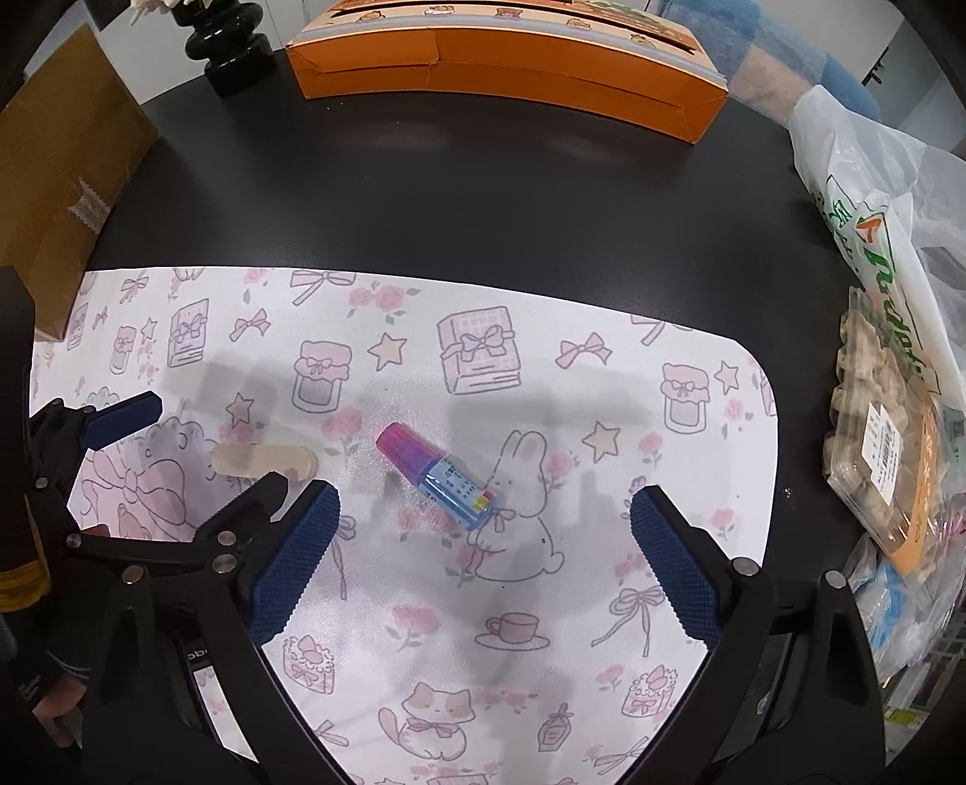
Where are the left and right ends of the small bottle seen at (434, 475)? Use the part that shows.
(385, 428) and (485, 520)

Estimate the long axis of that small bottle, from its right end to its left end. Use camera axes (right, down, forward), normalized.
[-0.75, -0.62, 0.23]

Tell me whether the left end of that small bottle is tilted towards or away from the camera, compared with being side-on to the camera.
away from the camera

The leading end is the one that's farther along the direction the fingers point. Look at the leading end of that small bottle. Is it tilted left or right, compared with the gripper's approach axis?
left

